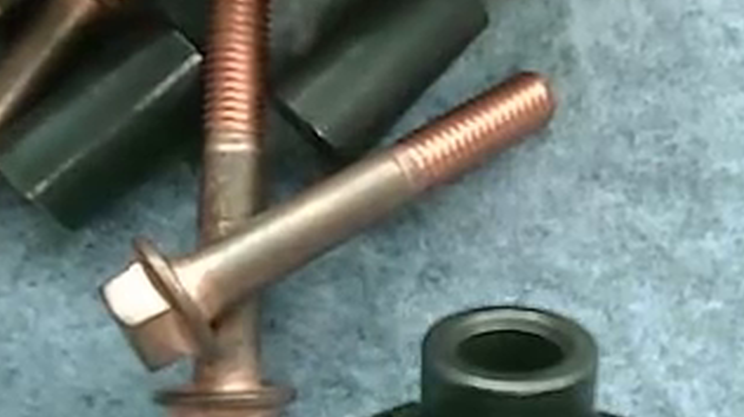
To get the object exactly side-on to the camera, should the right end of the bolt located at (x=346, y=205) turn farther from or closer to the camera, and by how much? Turn it closer to the camera by 19°.
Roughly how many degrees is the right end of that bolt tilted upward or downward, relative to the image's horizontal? Upward by 29°.
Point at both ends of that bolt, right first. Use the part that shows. (x=551, y=89) and (x=123, y=331)
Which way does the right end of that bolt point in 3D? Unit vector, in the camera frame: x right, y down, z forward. (0.82, -0.48, 0.32)
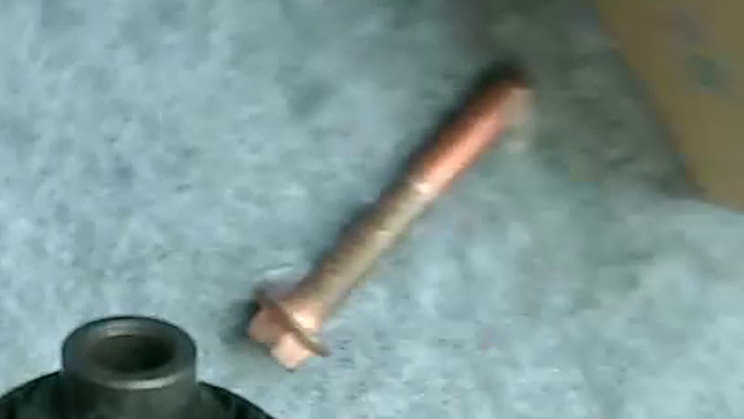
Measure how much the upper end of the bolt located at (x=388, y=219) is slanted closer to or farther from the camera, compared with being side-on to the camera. Farther from the camera by 8°.
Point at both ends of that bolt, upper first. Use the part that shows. (x=523, y=77) and (x=265, y=350)
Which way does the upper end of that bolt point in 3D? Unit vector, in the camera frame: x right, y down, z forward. (0.67, -0.73, 0.12)
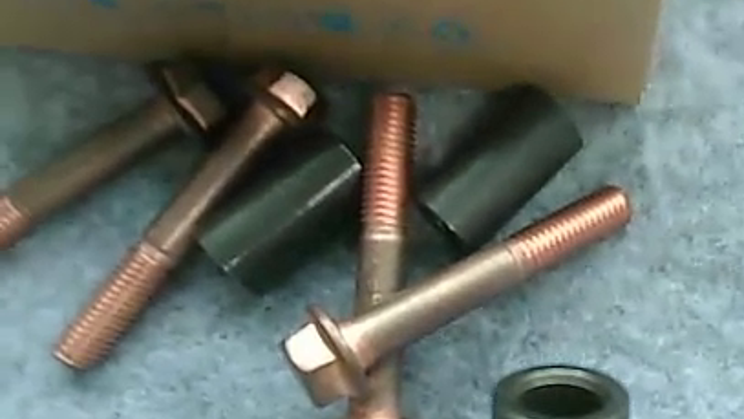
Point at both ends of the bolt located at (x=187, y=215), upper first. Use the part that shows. (x=297, y=77) and (x=69, y=365)
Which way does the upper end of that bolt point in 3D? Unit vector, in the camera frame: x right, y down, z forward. (0.60, -0.80, 0.01)
